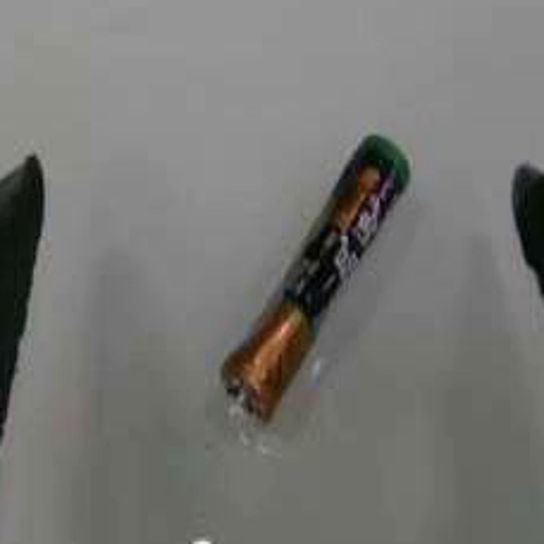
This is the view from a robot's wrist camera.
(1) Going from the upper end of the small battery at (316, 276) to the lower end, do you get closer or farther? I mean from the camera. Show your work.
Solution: Ends: lower (237, 407); upper (395, 144)
Axis, upper to lower (right, down, forward): x=-0.59, y=0.71, z=-0.37
Result: Closer
